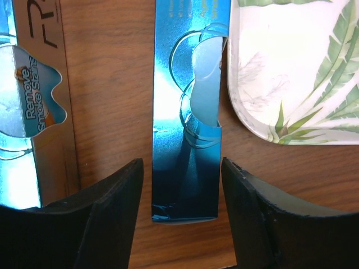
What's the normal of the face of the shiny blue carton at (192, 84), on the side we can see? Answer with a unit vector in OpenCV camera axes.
[0.04, 0.12, -0.99]
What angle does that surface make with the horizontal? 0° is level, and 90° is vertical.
3 degrees
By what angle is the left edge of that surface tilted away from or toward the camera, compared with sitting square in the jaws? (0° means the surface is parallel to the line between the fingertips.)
3 degrees toward
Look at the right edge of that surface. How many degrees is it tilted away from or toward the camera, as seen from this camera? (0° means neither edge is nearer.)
5 degrees away
